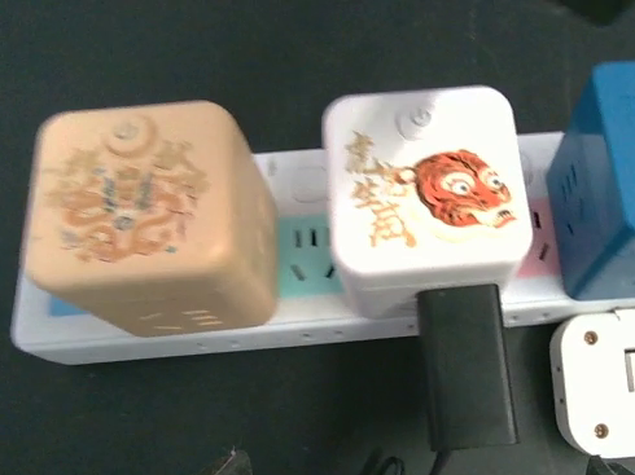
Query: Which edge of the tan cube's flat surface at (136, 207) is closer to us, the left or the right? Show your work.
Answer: Normal (right, down, forward): x=-0.15, y=-0.44, z=-0.89
Result: Right.
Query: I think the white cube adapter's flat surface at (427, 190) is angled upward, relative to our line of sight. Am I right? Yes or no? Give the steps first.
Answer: Normal (right, down, forward): x=-0.17, y=-0.40, z=-0.90
Result: Yes.
